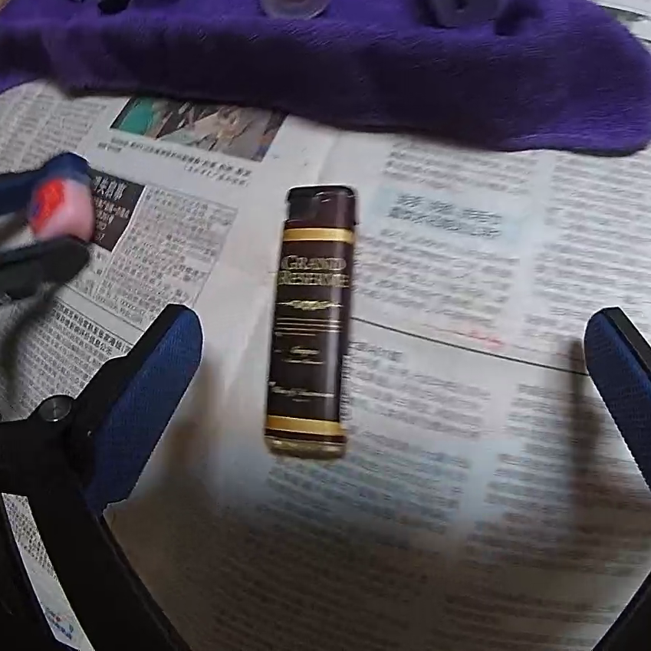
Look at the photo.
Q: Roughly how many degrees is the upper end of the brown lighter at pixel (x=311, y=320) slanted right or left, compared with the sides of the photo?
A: 6 degrees right
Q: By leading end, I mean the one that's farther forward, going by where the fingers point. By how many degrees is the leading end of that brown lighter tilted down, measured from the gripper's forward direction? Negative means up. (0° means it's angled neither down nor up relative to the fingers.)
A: -45
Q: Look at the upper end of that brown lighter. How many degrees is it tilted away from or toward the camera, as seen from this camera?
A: 13 degrees away
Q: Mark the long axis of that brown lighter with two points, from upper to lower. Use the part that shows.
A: (x=327, y=182) and (x=300, y=458)
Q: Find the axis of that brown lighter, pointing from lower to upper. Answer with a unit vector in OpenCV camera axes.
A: (0.09, -0.98, 0.20)
